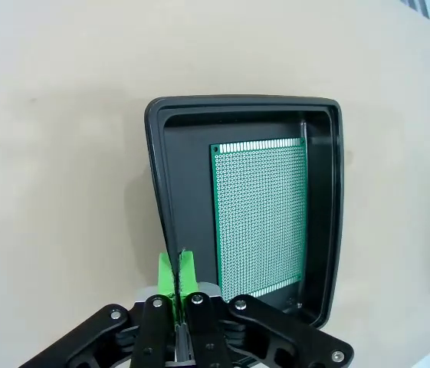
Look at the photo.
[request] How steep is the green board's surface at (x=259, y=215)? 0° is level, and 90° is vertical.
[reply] 7°
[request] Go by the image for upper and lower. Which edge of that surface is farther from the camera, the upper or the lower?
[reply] the lower edge
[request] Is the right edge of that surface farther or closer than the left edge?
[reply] farther
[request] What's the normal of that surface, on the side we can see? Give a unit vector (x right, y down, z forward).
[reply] x=0.38, y=0.13, z=-0.92
